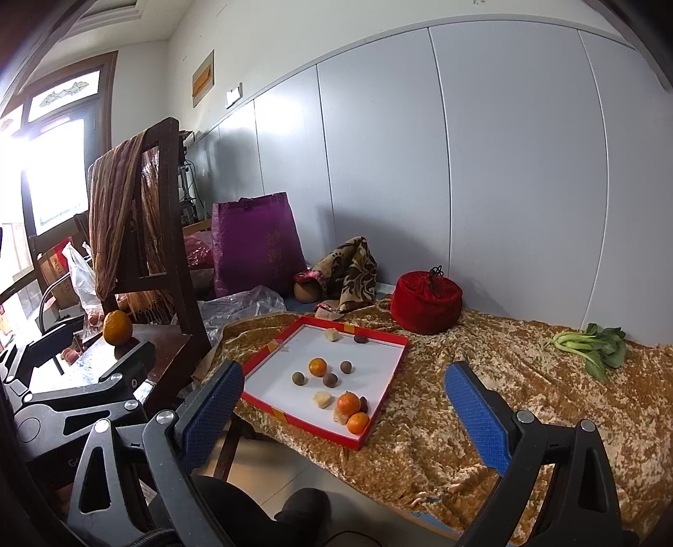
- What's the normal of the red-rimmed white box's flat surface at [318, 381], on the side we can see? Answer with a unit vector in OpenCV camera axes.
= (-0.07, -0.93, -0.37)
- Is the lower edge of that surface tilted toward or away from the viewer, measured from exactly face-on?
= toward the viewer
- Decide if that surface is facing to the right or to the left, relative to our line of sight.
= to the left
